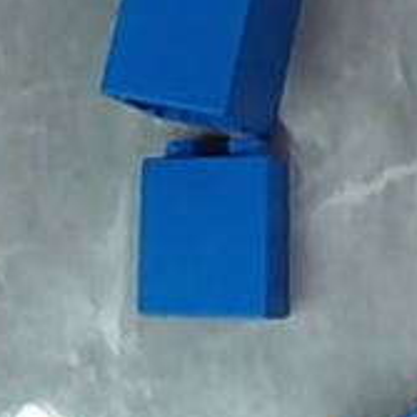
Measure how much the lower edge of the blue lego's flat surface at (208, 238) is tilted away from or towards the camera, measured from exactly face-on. Towards by 4°
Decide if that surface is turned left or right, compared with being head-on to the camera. Left
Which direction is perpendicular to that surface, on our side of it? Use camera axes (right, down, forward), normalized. [-0.38, -0.09, -0.92]
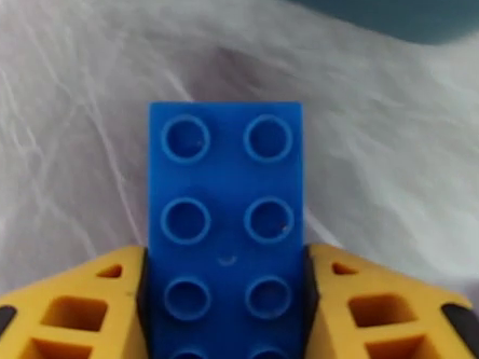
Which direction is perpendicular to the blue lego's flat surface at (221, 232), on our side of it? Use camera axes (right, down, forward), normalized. [0.06, -0.01, -1.00]
